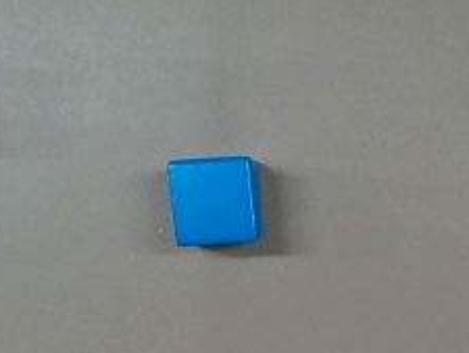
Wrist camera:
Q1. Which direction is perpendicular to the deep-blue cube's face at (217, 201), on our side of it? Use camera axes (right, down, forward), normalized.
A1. [-0.14, 0.03, -0.99]

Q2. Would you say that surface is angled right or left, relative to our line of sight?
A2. Left

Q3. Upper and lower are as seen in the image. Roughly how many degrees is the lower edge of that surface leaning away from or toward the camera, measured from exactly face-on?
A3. Away by 3 degrees

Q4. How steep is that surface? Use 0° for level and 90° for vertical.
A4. 4 degrees

